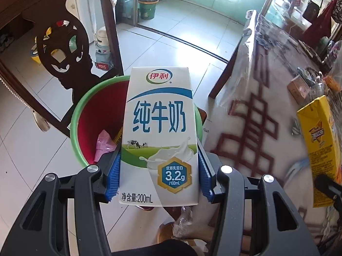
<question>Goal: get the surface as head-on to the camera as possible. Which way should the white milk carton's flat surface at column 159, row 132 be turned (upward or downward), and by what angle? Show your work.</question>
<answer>Normal (right, down, forward): x=0.05, y=-0.30, z=-0.95
Result: Turn it down by 16 degrees</answer>
